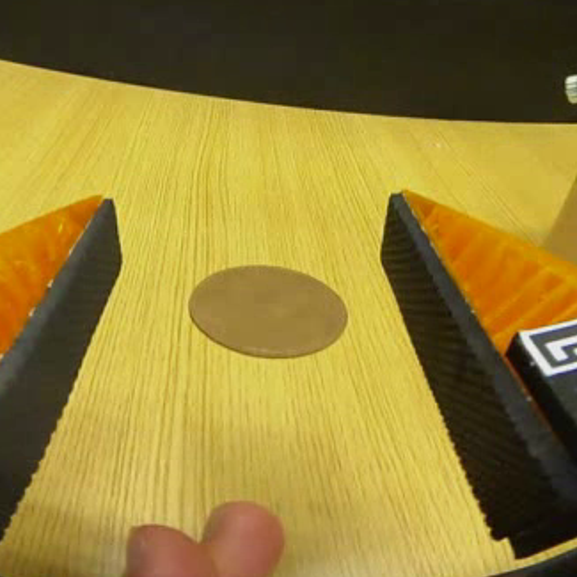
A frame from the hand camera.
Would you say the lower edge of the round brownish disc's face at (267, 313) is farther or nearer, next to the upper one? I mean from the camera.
Nearer.
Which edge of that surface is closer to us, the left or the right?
Left.
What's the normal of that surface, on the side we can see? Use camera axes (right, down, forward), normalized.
(0.18, -0.71, -0.68)
